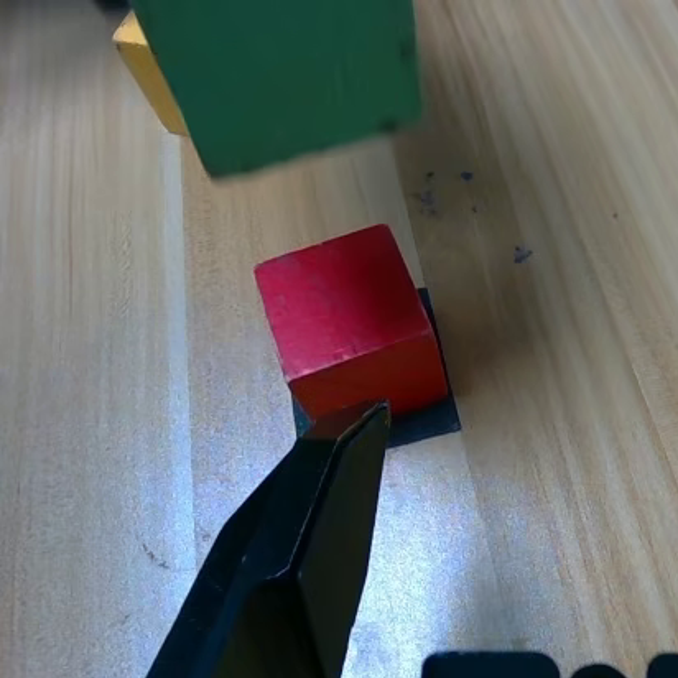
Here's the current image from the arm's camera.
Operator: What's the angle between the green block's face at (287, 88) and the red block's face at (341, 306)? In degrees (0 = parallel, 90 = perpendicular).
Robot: 79 degrees.
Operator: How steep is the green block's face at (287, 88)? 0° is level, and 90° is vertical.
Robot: 80 degrees.
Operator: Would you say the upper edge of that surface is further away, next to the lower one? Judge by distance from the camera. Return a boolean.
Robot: False
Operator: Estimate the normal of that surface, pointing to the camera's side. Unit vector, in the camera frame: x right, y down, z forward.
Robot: [0.17, 0.68, -0.71]
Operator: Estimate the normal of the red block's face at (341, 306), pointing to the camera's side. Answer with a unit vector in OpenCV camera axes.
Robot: [-0.22, -0.52, -0.82]
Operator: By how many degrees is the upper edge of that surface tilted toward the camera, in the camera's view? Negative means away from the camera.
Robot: -35
